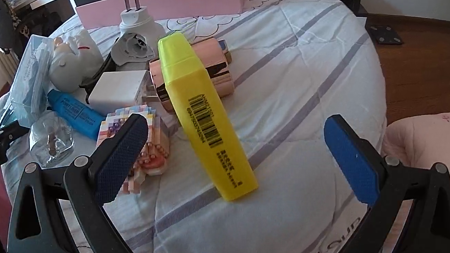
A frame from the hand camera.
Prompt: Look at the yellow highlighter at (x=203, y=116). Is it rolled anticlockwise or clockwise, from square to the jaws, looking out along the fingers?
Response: anticlockwise

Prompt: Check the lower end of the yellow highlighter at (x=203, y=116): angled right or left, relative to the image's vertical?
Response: right

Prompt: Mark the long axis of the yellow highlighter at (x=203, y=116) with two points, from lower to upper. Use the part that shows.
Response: (x=245, y=194) and (x=167, y=35)

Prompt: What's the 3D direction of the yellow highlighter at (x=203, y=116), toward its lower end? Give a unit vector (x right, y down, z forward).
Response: [0.46, 0.89, -0.02]

